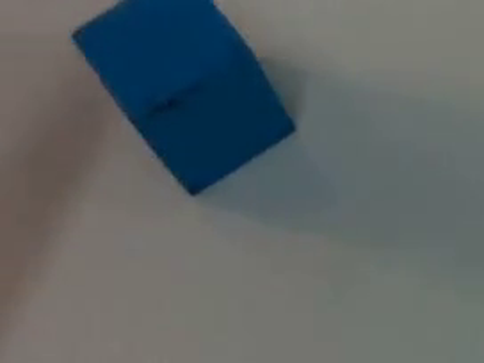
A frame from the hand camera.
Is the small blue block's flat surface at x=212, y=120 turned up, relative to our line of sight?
No.
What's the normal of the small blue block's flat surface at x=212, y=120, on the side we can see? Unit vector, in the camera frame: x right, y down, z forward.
[0.44, 0.63, -0.64]
